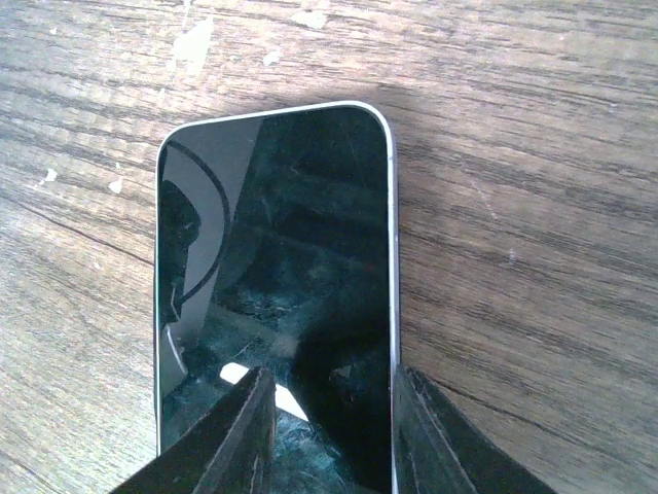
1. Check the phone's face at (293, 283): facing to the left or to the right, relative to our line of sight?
To the left
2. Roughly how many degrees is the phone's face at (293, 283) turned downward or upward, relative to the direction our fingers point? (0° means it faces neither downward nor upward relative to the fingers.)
25° upward
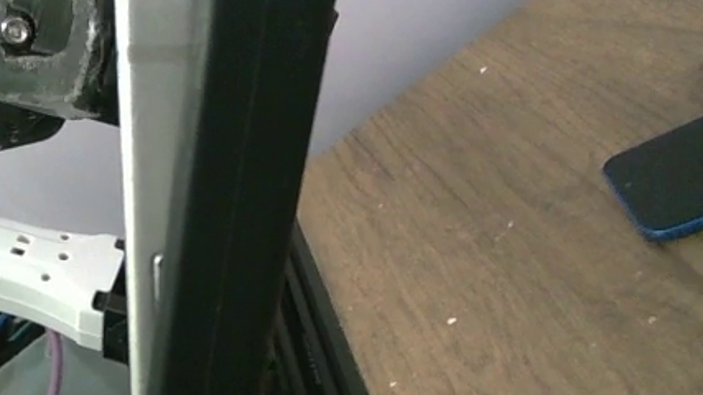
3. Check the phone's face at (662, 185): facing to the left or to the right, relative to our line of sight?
To the left
